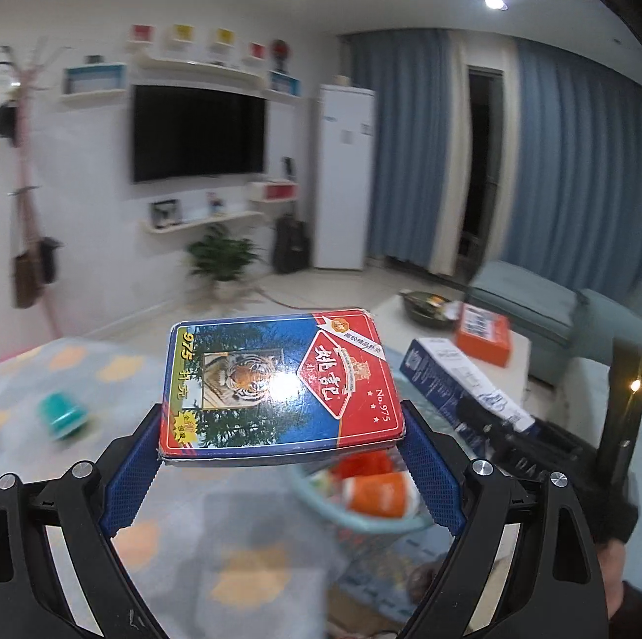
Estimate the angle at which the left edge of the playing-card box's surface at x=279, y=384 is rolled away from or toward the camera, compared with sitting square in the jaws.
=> away by 1°
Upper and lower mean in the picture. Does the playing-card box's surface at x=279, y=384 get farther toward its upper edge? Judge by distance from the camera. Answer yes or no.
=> yes
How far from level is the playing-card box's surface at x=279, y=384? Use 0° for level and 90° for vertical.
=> 20°
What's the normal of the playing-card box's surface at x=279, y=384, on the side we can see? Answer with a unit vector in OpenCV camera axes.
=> [0.09, -0.63, -0.77]
